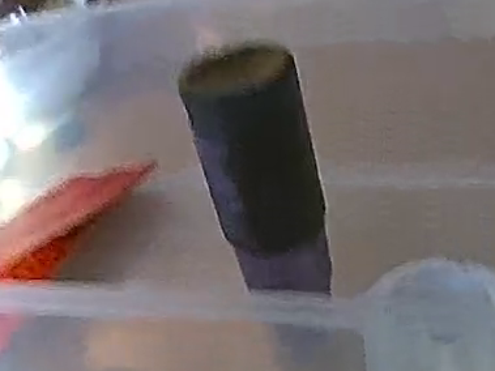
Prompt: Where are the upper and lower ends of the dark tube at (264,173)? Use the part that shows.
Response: (228,45) and (300,302)

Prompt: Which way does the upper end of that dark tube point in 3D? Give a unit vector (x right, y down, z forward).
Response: (-0.25, -0.82, -0.52)

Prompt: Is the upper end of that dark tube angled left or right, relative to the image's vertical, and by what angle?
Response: Left by 16°.

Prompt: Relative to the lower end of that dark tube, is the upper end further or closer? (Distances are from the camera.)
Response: Closer.

